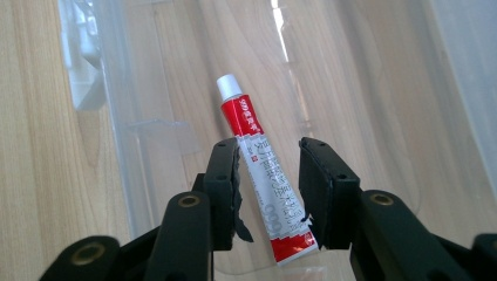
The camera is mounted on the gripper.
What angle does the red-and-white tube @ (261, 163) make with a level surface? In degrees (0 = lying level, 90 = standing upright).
5 degrees
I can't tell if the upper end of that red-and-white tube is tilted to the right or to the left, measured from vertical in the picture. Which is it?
Left
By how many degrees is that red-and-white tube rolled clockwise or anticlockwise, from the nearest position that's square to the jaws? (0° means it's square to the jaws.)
Anticlockwise by 24 degrees
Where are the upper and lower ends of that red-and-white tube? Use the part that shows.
(226, 75) and (298, 258)
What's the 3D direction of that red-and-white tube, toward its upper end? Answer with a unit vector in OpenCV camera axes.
x=-0.36, y=-0.92, z=0.17
